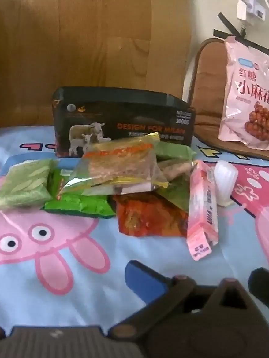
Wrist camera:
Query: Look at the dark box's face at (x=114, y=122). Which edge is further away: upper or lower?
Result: the lower edge
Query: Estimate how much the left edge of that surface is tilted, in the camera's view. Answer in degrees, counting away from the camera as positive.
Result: -9
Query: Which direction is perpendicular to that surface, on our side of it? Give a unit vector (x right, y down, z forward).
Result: x=0.20, y=0.51, z=-0.83
